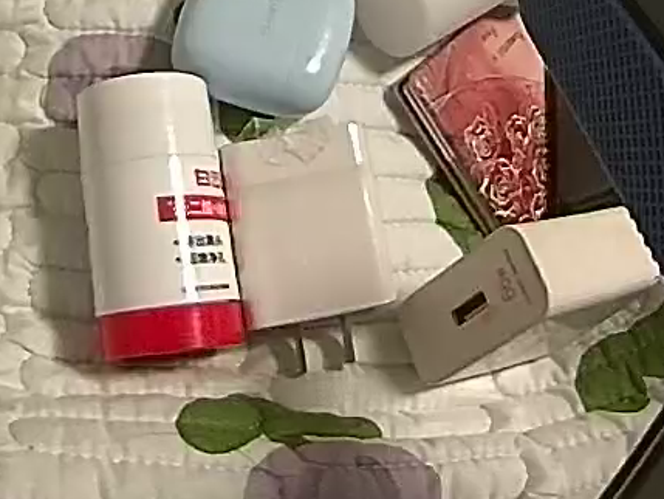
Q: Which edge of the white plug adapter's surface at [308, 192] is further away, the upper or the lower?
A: the upper edge
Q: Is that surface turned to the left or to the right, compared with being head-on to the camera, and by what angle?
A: 3 degrees to the right
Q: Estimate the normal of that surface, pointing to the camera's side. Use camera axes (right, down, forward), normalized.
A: x=0.07, y=-0.29, z=-0.96
